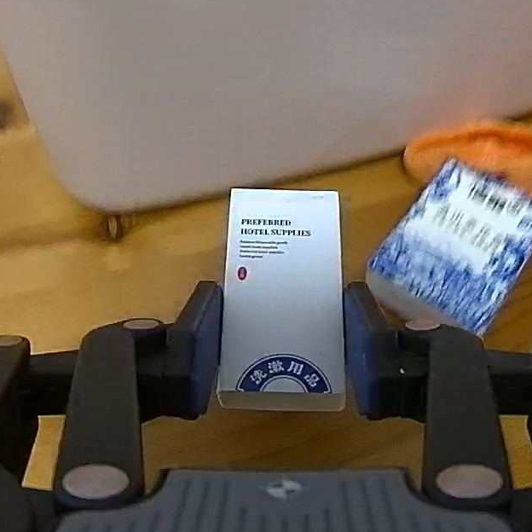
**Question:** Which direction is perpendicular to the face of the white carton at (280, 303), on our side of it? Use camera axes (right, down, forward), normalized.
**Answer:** (-0.02, -0.46, -0.89)

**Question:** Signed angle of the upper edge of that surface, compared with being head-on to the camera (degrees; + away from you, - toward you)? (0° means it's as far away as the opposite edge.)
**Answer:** 24

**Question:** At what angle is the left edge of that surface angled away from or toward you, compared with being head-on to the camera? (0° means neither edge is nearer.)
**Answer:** 0 deg.

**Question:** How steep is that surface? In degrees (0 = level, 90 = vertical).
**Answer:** 6 deg.

